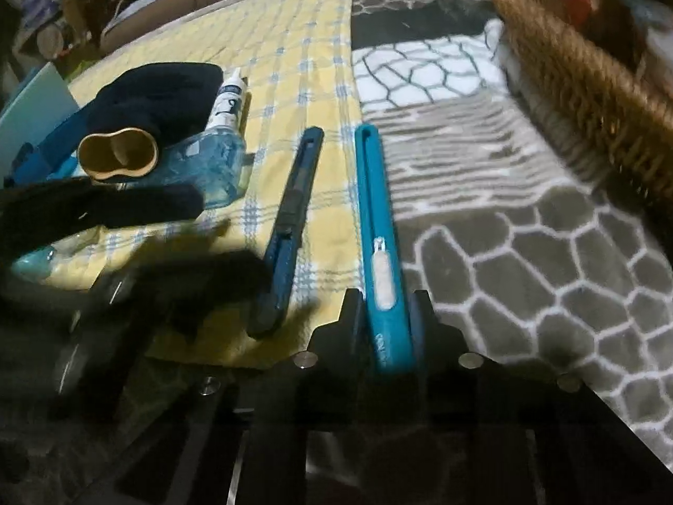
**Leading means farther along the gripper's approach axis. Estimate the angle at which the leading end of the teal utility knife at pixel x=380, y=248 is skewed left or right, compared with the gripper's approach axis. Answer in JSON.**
{"direction": "left", "degrees": 8}

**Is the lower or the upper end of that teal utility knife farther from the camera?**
The upper end

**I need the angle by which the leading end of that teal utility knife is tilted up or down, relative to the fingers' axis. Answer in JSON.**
{"direction": "up", "degrees": 37}

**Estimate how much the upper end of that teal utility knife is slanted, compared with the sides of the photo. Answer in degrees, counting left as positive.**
7

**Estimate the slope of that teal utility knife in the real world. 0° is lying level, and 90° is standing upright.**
4 degrees

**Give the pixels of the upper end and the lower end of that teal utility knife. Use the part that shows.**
x=365, y=123 and x=396, y=373

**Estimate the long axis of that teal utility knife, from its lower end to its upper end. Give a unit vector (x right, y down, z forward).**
[-0.03, -0.85, 0.53]

